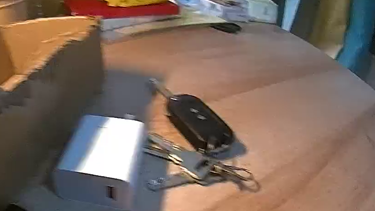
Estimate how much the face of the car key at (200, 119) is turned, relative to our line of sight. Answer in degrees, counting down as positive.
-56
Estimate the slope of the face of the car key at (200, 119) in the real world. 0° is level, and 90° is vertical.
2°.
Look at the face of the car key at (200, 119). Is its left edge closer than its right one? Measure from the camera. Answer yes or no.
Yes.
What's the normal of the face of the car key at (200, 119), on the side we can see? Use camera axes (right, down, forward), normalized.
[0.12, -0.84, -0.52]
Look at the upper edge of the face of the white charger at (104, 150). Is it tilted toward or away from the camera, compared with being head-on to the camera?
Away.
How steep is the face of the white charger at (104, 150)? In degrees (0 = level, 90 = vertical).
0°.
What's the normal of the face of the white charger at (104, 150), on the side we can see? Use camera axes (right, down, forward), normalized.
[0.16, -0.84, -0.52]
